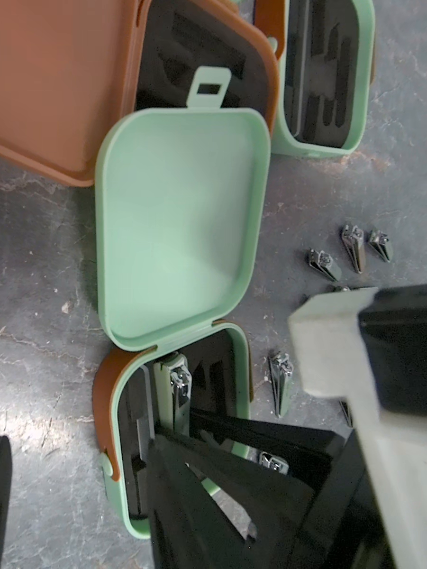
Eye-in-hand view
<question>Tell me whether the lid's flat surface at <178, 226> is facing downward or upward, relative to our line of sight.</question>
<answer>Downward.</answer>
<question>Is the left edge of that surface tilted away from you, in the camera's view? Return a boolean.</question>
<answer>False</answer>
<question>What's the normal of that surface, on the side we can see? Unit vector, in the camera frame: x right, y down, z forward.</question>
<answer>(0.75, 0.33, -0.57)</answer>
